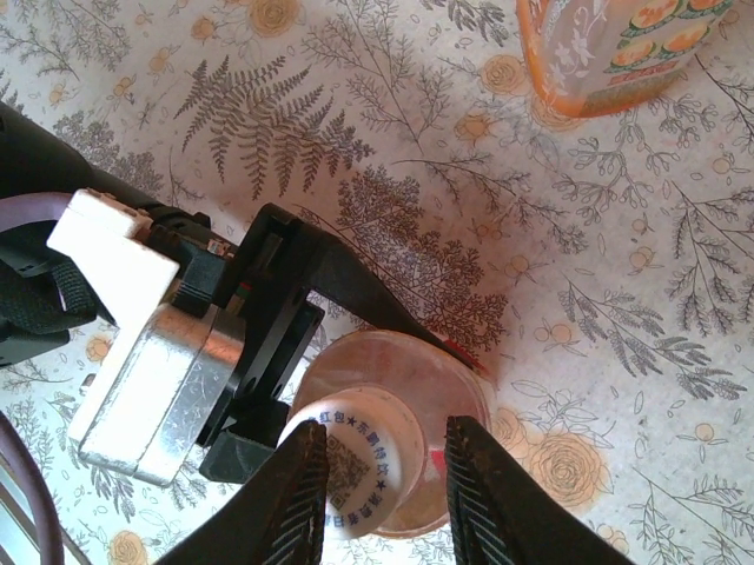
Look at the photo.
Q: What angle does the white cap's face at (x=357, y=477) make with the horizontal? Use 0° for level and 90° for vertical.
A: 2 deg
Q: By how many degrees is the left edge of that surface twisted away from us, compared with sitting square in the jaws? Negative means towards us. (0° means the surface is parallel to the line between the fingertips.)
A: 14
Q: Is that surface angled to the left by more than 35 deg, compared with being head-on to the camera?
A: no
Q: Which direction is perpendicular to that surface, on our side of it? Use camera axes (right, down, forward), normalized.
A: [-0.26, -0.11, -0.96]
